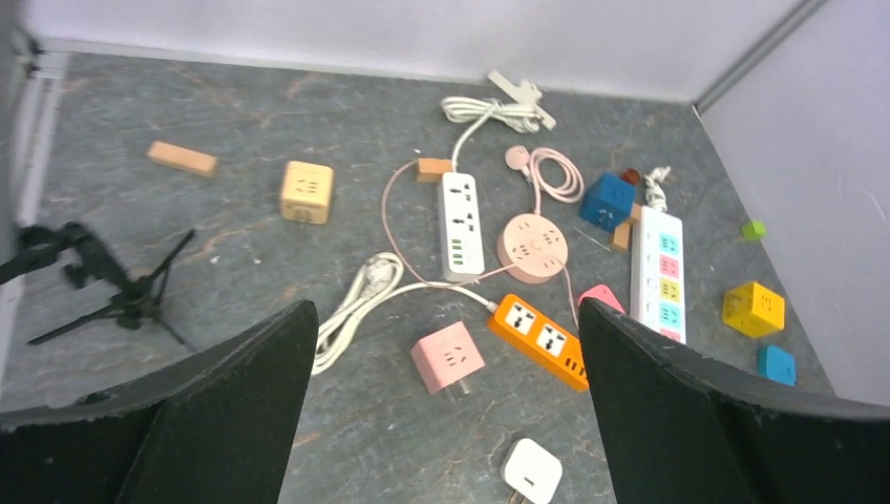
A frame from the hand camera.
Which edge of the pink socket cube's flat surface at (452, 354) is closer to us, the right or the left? Left.
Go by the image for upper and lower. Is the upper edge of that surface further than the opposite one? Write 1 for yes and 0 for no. 1
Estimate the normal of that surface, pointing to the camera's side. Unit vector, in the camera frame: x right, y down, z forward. [0.24, -0.41, -0.88]
